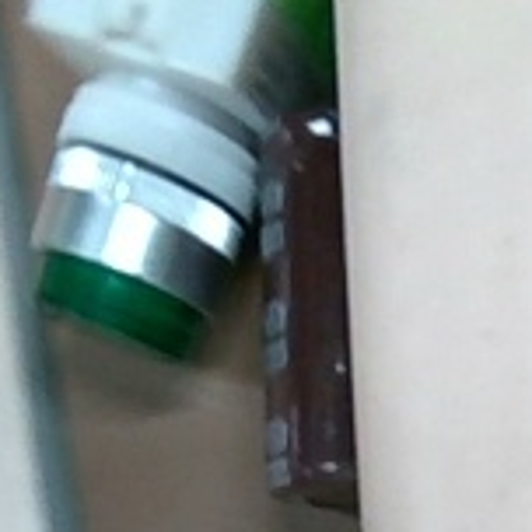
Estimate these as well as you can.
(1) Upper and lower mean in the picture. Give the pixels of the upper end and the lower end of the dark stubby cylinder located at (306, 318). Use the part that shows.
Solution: (302, 108) and (310, 512)
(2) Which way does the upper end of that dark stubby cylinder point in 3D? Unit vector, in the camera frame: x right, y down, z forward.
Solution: [0.01, -0.97, 0.23]
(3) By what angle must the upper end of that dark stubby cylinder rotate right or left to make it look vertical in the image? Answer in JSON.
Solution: {"turn": "right", "degrees": 1}
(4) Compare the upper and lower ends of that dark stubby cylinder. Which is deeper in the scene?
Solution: upper
